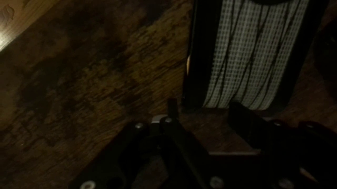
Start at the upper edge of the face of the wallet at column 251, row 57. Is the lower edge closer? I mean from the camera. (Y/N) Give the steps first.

Normal (right, down, forward): [0.05, 0.44, -0.90]
Result: N

